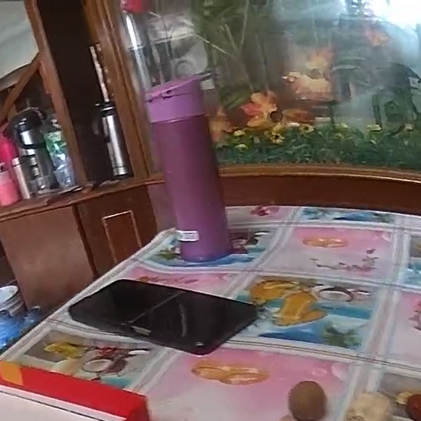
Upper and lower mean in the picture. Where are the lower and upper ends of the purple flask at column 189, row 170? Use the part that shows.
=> column 211, row 261 and column 166, row 81
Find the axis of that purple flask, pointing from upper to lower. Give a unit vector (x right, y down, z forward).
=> [0.19, 0.96, 0.20]
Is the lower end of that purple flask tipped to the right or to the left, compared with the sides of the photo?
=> to the right
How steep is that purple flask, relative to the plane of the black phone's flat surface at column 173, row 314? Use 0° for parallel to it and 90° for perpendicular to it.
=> 85 degrees
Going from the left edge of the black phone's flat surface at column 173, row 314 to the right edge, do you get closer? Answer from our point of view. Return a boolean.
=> true
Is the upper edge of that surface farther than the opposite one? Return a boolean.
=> true
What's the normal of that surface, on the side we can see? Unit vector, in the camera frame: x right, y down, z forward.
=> [-0.12, -0.96, -0.26]
